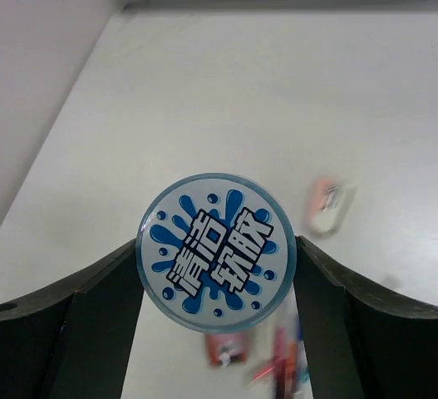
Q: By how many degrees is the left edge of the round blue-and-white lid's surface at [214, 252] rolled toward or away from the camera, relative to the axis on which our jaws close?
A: away by 4 degrees
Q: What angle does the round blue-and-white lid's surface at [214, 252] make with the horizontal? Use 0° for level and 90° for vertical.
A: 26 degrees
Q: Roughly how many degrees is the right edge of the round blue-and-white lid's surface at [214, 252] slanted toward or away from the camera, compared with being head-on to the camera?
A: toward by 8 degrees
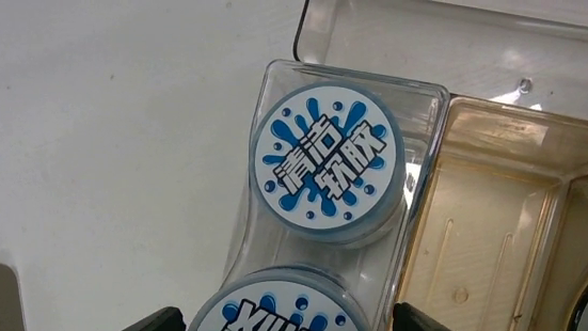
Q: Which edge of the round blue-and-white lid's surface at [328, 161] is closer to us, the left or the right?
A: right
